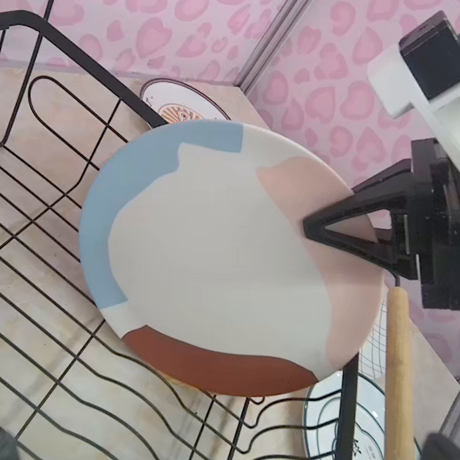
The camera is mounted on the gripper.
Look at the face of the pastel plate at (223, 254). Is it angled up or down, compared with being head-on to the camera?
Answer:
down
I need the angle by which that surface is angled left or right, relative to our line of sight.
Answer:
13° left
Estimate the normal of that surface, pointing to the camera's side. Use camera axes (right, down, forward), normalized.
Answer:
[-0.18, 0.43, -0.88]
